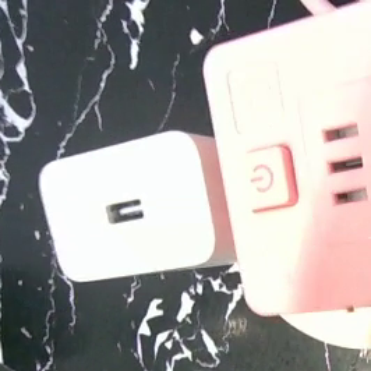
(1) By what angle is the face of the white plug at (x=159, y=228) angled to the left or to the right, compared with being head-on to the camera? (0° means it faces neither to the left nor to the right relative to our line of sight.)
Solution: Left by 46 degrees.
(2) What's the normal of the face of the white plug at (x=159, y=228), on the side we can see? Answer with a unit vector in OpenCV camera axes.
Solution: (-0.69, -0.03, -0.72)
